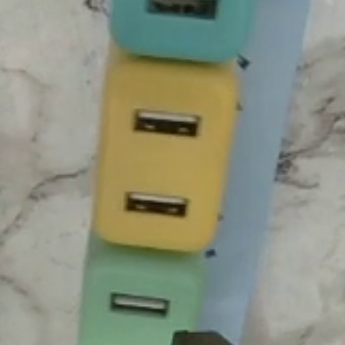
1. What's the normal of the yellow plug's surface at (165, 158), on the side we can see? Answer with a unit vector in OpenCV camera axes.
x=-0.05, y=0.45, z=-0.89
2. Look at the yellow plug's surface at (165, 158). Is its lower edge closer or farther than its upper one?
Farther.
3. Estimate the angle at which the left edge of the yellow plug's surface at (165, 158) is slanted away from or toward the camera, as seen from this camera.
Away by 4°.
